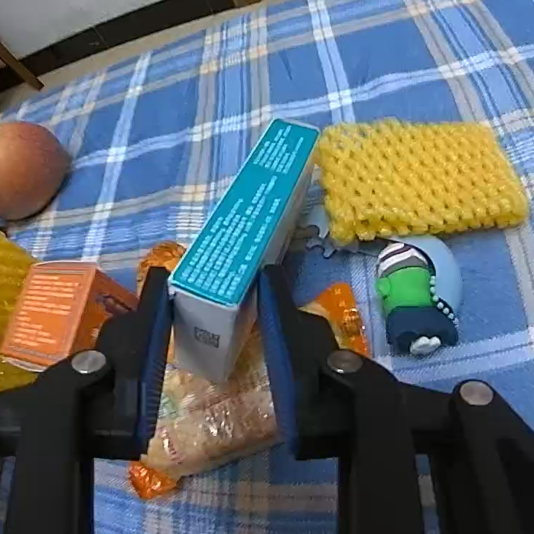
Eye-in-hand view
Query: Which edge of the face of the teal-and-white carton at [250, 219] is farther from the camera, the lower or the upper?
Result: upper
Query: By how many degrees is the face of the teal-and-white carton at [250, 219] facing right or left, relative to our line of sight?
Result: 5° right
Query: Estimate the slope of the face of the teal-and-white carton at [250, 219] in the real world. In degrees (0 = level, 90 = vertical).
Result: 26°
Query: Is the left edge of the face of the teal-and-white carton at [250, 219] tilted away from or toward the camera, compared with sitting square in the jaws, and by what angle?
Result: 0°
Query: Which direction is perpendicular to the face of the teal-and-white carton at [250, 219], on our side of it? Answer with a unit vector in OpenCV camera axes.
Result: [0.09, -0.58, -0.81]
